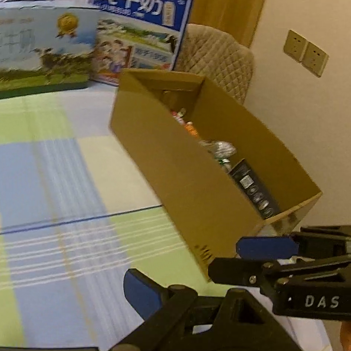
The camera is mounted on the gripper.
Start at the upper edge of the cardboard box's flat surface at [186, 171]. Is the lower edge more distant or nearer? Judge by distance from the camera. more distant
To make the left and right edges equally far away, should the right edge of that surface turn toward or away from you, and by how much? turn it 48 degrees away from me
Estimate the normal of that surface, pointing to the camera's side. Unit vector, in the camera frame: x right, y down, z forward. [-0.76, 0.15, -0.63]
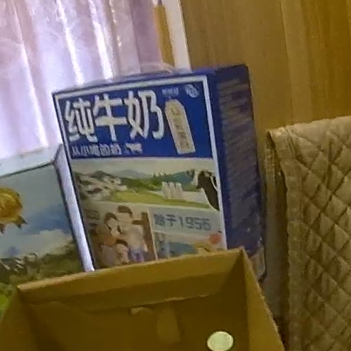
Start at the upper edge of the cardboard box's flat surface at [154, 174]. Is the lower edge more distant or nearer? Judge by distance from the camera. more distant
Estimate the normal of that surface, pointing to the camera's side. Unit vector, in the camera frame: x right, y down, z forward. [-0.52, 0.30, -0.80]
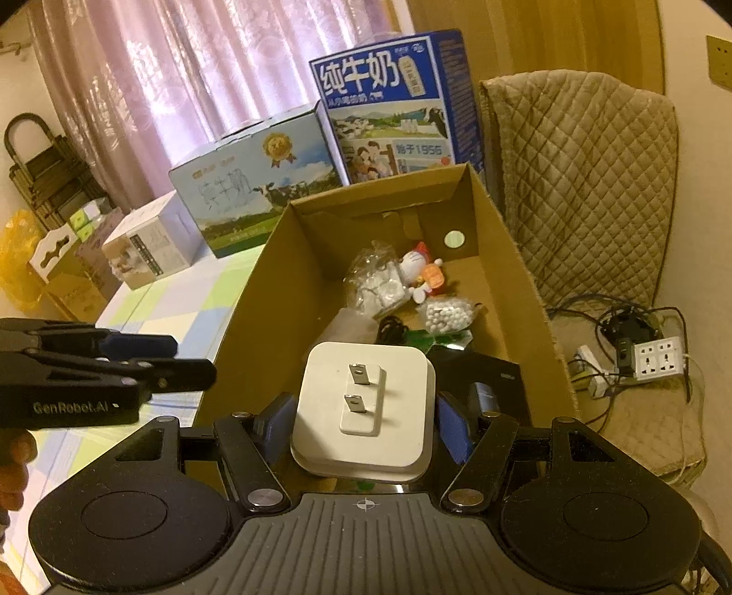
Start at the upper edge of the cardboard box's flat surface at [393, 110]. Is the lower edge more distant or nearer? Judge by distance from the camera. more distant
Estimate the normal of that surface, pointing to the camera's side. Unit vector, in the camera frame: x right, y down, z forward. [-0.59, 0.64, -0.50]
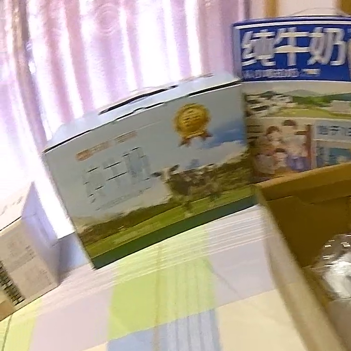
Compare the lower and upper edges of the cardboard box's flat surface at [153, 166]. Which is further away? lower
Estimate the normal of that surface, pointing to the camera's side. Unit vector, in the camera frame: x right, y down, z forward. [0.15, 0.39, -0.91]
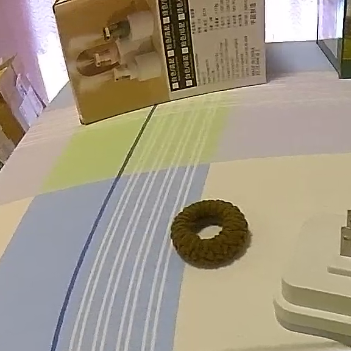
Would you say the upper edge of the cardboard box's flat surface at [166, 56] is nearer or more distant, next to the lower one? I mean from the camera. nearer
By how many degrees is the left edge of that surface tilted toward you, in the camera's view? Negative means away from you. 2
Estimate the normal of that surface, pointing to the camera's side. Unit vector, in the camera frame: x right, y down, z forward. [0.08, 0.53, -0.84]
